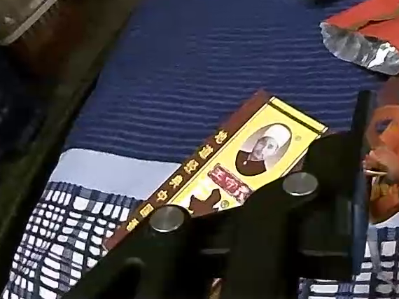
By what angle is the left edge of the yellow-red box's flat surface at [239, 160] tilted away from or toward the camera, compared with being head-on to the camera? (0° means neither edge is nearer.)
24° away
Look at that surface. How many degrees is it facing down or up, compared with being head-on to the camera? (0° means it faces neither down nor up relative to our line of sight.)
34° up
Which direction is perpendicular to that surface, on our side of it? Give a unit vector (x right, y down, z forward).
[-0.41, -0.54, -0.73]
